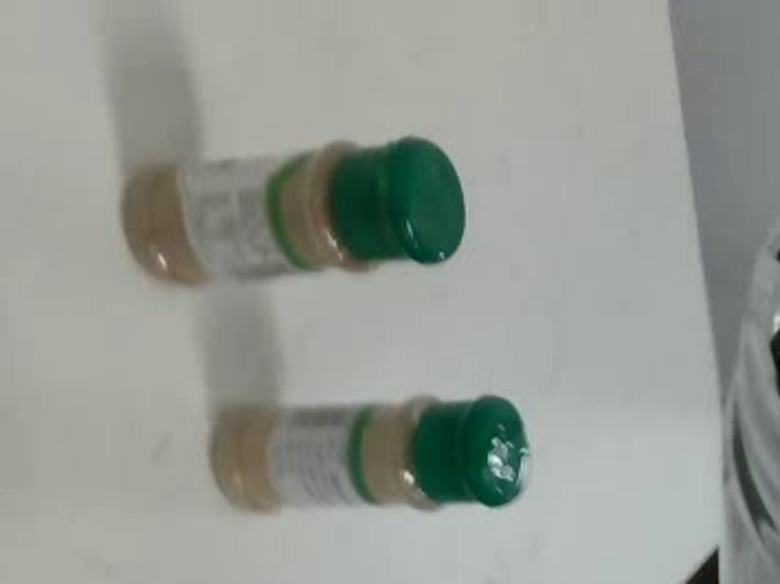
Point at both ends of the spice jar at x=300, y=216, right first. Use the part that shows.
x=463, y=196 and x=126, y=237

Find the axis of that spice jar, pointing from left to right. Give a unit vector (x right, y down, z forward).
[0.82, -0.10, -0.57]

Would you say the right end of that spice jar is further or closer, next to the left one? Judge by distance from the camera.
Closer

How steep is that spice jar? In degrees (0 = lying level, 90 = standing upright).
89°

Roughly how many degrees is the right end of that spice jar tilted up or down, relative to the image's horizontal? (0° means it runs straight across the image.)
7° up

